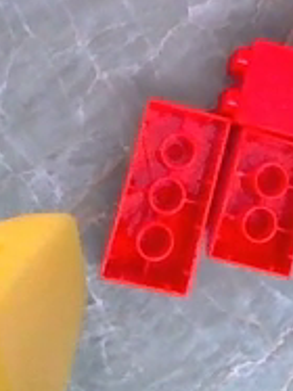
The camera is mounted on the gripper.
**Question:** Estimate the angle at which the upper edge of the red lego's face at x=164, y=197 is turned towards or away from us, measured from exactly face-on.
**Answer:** 1° away

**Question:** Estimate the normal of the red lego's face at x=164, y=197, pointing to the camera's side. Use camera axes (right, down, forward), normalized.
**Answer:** x=-0.01, y=-0.02, z=-1.00

